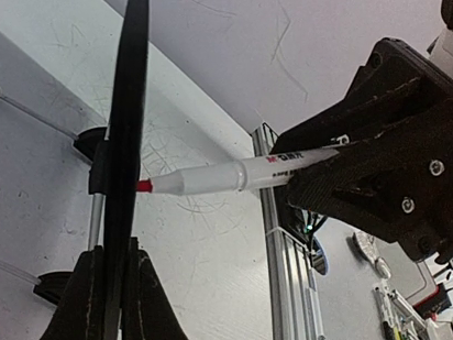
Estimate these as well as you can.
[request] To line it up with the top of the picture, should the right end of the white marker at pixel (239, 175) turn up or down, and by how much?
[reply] turn it 10 degrees down
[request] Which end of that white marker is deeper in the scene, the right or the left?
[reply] the right end
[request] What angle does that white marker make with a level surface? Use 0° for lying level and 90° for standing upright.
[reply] 32 degrees
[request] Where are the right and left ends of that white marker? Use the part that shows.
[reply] (338, 154) and (139, 189)
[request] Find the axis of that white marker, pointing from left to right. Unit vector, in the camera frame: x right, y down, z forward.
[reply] x=0.87, y=-0.13, z=0.47
